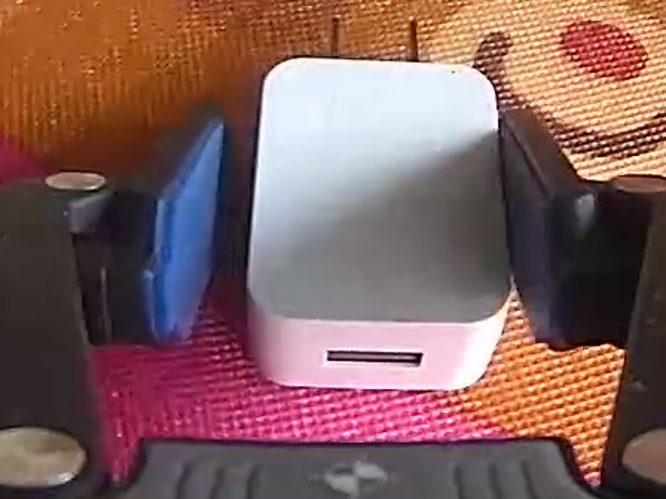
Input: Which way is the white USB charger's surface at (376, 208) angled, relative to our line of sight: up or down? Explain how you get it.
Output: Normal (right, down, forward): (0.00, -0.39, -0.92)
Result: Up
